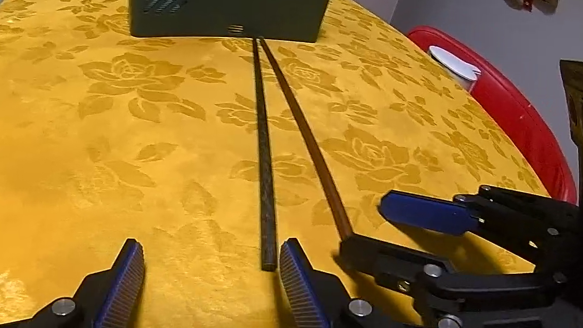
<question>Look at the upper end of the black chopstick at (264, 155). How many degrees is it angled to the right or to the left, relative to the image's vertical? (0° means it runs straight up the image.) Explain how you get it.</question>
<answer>Ends: upper (254, 38); lower (269, 272)
Result: To the left by 4°</answer>
